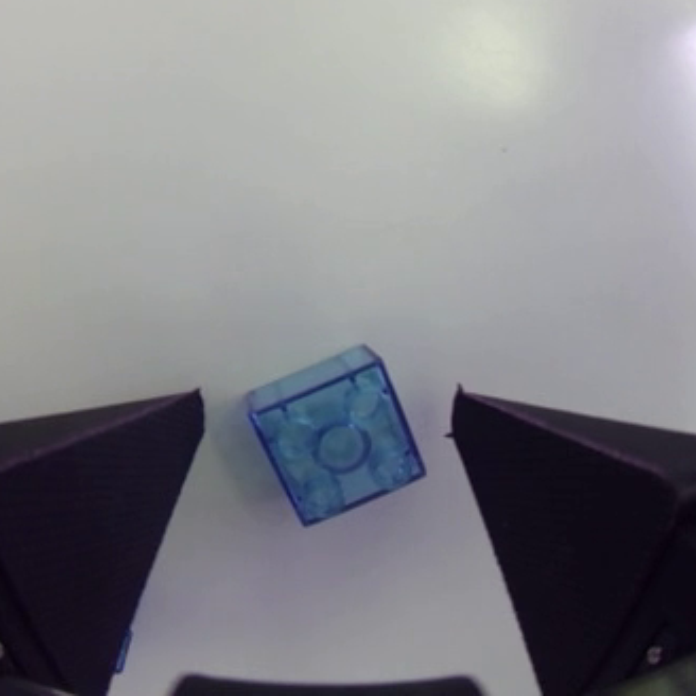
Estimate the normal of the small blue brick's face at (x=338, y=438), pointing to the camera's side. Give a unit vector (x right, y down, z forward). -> [0.14, 0.07, -0.99]
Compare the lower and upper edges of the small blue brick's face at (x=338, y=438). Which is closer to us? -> upper
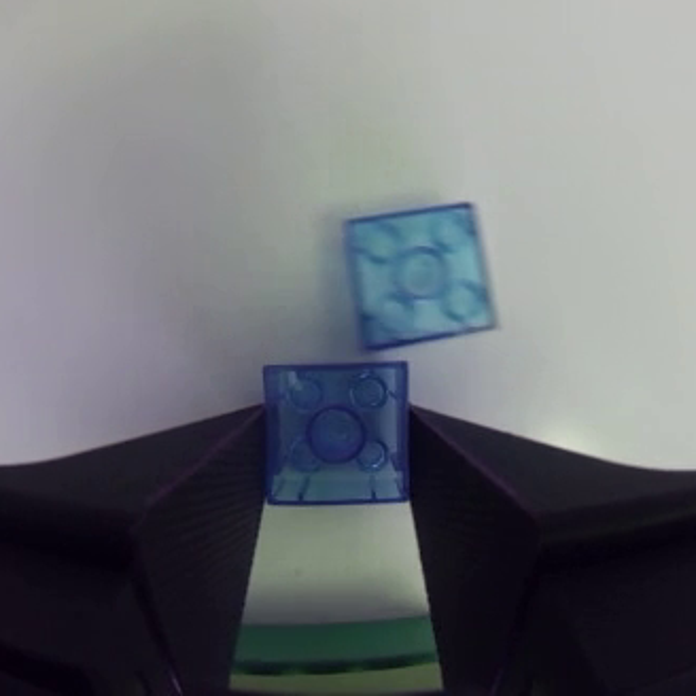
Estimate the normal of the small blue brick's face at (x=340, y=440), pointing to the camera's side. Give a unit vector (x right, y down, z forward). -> [-0.03, -0.02, -1.00]
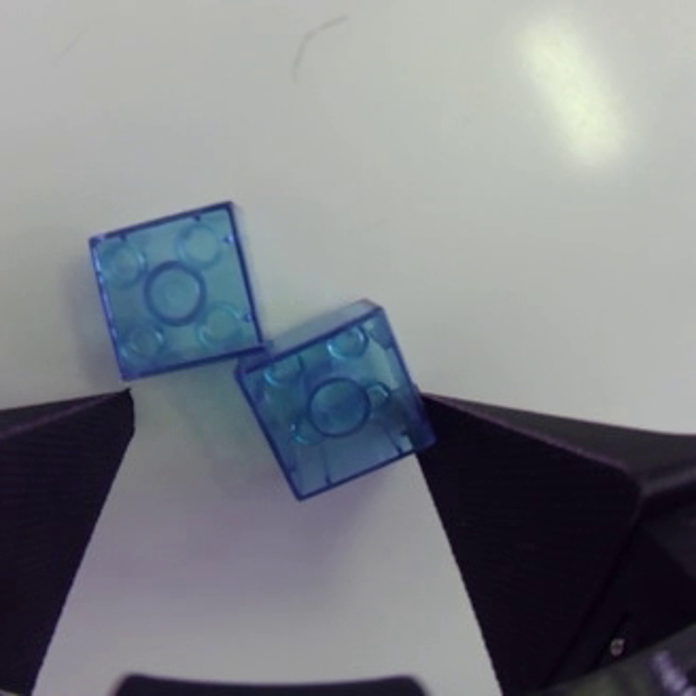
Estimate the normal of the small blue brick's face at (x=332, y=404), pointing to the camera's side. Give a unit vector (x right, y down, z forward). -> [0.09, 0.18, -0.98]
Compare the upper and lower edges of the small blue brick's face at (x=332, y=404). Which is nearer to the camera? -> upper
